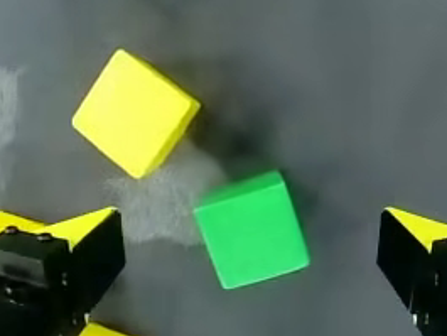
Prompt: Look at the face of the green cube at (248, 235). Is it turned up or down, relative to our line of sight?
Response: Down.

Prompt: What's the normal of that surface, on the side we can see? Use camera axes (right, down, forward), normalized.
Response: [-0.09, 0.14, -0.99]

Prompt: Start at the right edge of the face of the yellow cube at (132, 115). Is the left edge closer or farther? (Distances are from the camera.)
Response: Farther.

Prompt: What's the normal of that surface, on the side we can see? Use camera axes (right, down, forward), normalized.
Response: [-0.10, 0.20, -0.98]

